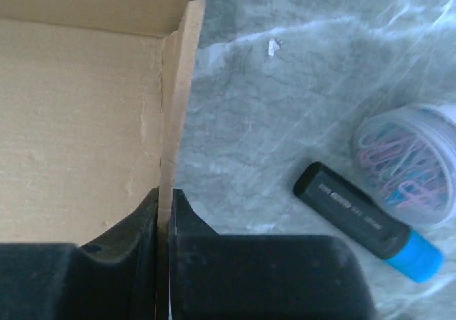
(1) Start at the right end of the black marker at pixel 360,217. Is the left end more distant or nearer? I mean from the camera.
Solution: Nearer
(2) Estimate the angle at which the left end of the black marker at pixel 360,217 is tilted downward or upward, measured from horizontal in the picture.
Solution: Upward by 39°
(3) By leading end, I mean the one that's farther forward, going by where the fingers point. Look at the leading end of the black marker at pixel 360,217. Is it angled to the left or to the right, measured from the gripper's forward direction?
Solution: To the left
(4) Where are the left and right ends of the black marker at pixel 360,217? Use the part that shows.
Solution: 303,171 and 433,275
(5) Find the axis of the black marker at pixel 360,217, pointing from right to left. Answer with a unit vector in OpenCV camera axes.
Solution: (-0.76, -0.59, -0.28)
